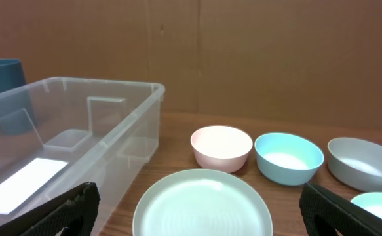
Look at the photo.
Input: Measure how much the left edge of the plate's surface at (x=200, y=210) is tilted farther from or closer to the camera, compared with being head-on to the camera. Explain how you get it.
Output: Normal (right, down, forward): x=0.00, y=-0.90, z=-0.44
Result: Closer to the camera by 2°.
